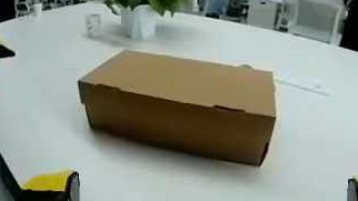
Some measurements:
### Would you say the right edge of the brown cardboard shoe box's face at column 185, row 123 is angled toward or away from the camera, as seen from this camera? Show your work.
Normal (right, down, forward): [-0.32, 0.50, -0.81]
Result: Toward.

